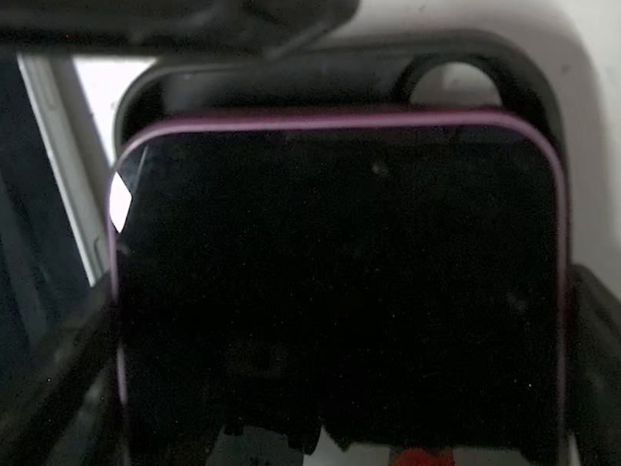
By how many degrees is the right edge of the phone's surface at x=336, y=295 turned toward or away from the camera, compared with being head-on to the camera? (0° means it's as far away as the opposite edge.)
toward the camera by 6 deg
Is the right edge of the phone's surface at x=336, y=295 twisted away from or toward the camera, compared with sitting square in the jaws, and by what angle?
toward the camera by 4 deg
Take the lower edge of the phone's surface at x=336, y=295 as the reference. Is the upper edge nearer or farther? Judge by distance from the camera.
nearer
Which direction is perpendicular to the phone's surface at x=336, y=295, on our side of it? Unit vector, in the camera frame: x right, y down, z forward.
[-0.13, 0.41, -0.90]
